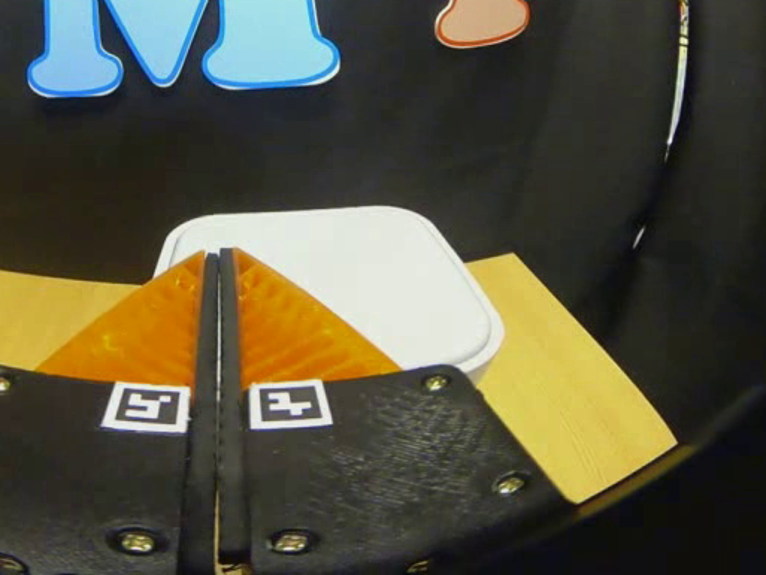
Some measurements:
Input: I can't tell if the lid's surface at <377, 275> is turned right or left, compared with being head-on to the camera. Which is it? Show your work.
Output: Normal (right, down, forward): x=0.11, y=-0.71, z=-0.69
Result: Right.
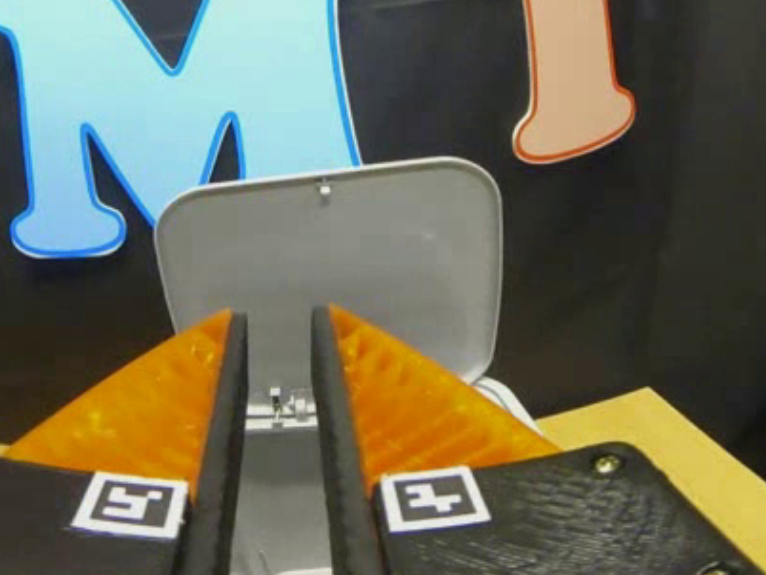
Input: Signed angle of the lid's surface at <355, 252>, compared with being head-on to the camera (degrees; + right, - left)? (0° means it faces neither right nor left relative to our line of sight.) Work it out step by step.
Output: Normal (right, down, forward): x=0.13, y=0.52, z=-0.85
Result: 6
